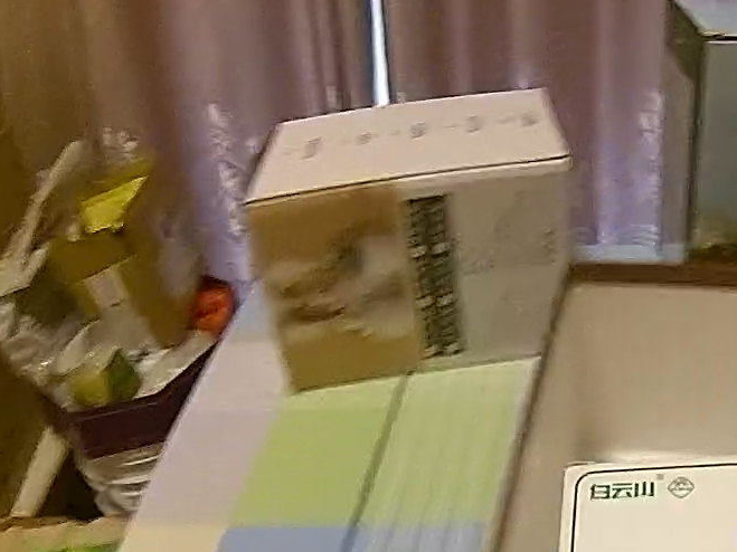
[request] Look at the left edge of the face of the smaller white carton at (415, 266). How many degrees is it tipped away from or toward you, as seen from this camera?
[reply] 0 deg
